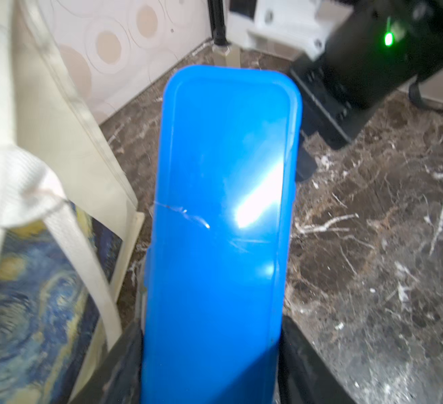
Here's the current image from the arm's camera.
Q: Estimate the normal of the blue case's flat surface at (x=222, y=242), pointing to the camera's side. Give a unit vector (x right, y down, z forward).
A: (0.01, 0.00, -1.00)
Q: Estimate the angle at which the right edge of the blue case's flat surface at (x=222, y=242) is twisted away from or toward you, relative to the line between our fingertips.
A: Toward by 2 deg
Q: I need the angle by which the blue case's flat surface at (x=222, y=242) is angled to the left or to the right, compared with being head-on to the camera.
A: Right by 1 deg
